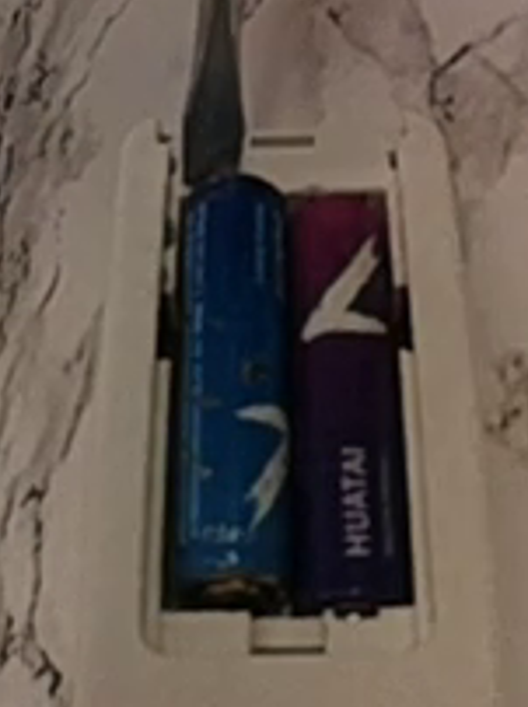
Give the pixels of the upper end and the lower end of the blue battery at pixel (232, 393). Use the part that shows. (236, 176) and (230, 610)
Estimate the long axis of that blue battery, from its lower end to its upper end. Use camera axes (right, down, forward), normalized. [0.00, -0.86, 0.51]
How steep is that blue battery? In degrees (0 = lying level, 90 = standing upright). 1°
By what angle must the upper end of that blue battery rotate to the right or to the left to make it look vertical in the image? turn it 1° left
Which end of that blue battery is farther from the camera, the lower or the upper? upper
